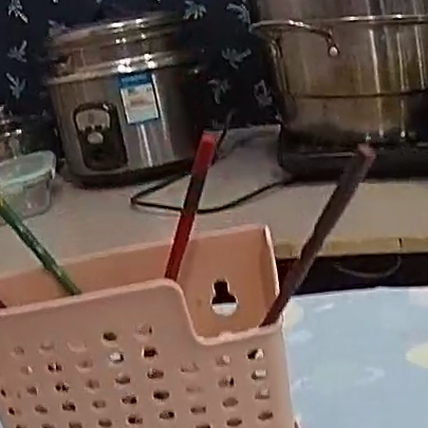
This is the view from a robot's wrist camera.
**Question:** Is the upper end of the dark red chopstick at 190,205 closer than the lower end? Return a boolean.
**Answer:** true

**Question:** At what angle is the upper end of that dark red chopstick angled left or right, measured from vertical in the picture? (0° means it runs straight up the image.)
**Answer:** right by 15 degrees

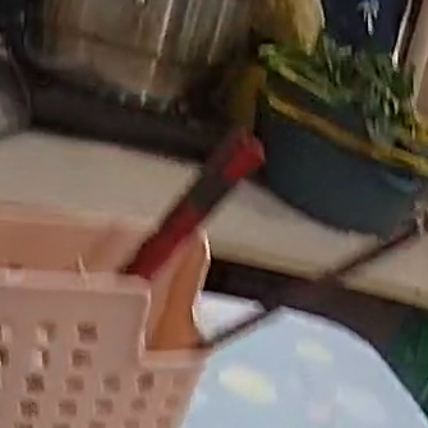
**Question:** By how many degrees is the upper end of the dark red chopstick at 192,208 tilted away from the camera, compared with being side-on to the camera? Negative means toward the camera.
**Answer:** -7

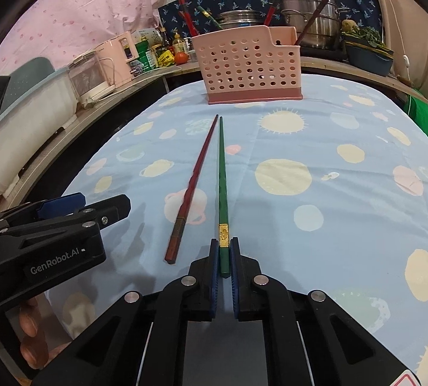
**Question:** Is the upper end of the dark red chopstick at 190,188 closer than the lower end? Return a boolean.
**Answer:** false

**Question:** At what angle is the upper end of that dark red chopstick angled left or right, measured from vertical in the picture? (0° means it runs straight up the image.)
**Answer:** right by 18 degrees

